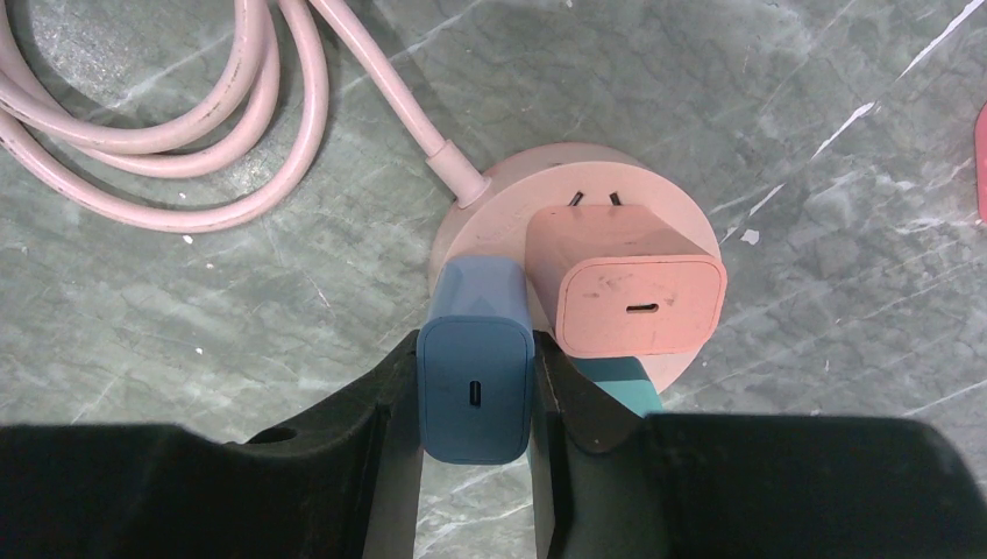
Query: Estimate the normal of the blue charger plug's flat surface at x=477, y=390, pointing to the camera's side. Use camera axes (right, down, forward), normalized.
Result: (0.01, 0.34, -0.94)
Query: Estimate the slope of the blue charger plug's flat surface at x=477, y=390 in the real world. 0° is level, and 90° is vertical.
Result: 9°.
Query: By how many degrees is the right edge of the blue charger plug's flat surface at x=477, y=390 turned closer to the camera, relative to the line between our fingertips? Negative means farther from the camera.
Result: -2
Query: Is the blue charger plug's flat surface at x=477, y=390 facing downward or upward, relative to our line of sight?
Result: Downward.
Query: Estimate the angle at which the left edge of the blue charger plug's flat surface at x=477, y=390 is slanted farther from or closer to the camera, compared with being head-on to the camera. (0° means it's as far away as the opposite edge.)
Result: 1° farther from the camera.
